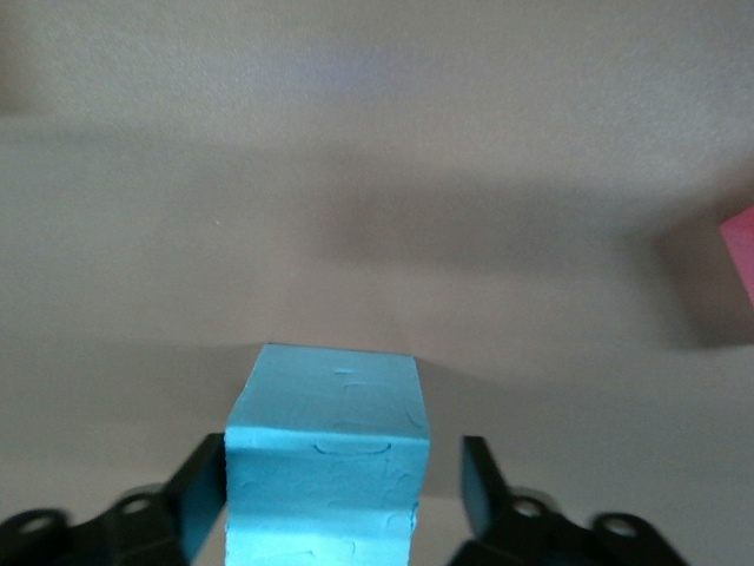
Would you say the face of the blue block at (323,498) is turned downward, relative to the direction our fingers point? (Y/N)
Y

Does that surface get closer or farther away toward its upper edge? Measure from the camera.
closer

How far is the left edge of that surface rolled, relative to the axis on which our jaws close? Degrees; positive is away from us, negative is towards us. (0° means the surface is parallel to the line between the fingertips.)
0

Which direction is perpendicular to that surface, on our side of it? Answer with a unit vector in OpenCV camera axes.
(0.01, 0.27, -0.96)

